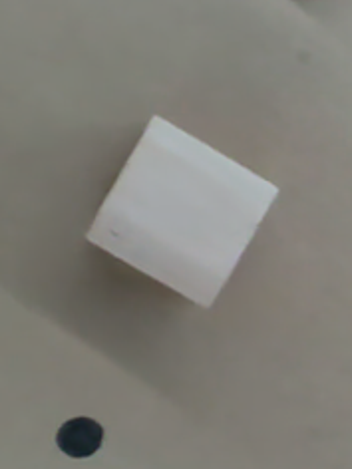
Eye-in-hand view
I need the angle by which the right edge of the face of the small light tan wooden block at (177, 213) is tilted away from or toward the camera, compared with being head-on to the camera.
Away by 2°
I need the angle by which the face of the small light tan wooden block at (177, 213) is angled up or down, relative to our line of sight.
Down by 3°
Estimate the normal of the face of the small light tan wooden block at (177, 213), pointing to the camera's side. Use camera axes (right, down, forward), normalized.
x=0.04, y=0.08, z=-1.00
